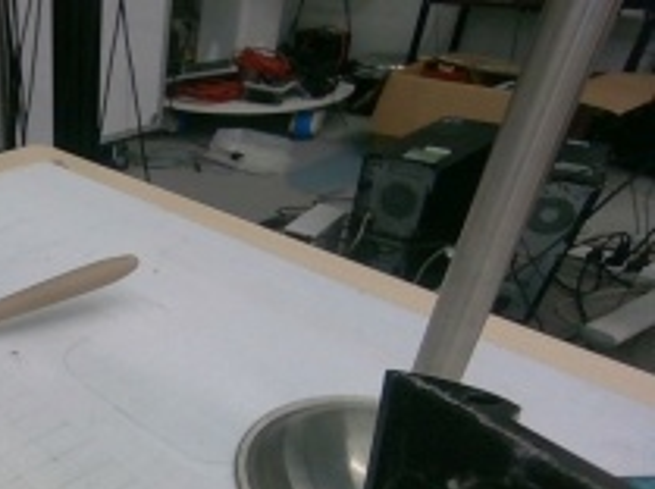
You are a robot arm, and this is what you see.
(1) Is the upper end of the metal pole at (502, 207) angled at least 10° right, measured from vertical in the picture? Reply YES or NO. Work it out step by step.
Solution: Ends: upper (586, 1); lower (435, 376)
Result: YES
